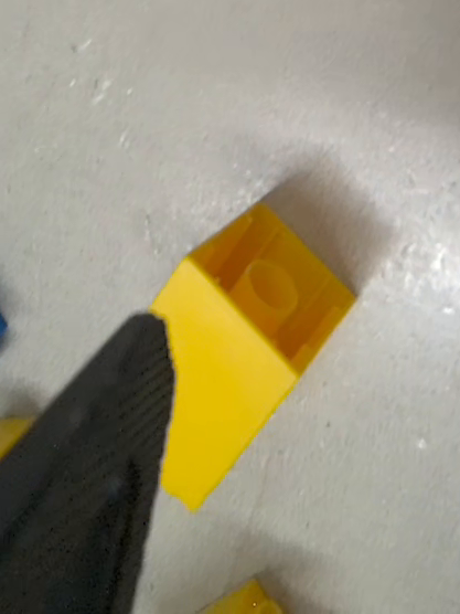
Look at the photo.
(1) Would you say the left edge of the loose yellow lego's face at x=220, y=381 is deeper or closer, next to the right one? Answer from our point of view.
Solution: Deeper
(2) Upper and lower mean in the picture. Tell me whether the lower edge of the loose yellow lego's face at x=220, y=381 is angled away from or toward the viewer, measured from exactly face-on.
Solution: Away from the viewer
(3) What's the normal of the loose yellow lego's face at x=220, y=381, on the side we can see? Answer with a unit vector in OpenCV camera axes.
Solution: (-0.48, 0.40, -0.78)
